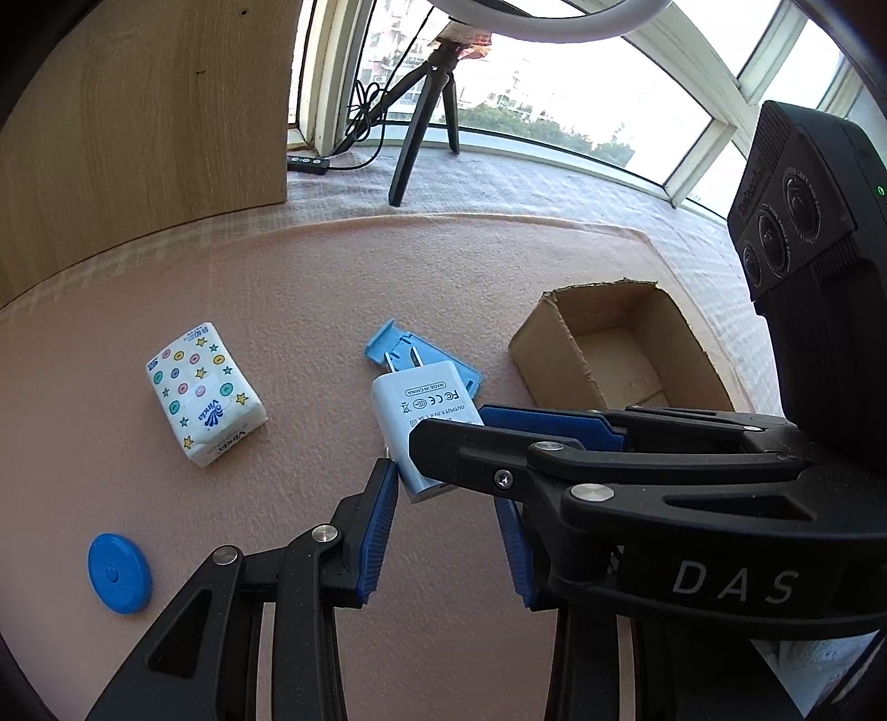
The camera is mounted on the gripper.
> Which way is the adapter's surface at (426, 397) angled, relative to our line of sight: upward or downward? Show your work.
Normal (right, down, forward): x=0.23, y=-0.48, z=-0.85
Result: Upward.
